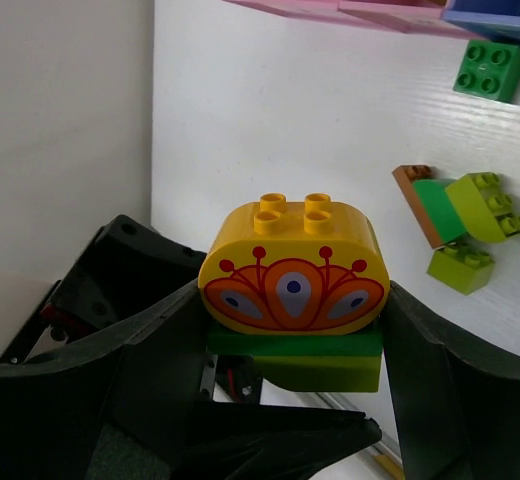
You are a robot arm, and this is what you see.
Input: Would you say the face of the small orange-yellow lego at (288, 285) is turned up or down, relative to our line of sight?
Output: Down.
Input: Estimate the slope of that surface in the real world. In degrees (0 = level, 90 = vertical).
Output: 46°.
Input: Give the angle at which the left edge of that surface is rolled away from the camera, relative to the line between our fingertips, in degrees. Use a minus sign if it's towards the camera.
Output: 3
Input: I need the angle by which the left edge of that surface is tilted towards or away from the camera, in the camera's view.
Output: 8° away from the camera.
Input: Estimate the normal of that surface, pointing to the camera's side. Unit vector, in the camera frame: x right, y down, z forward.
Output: [-0.17, 0.50, -0.85]
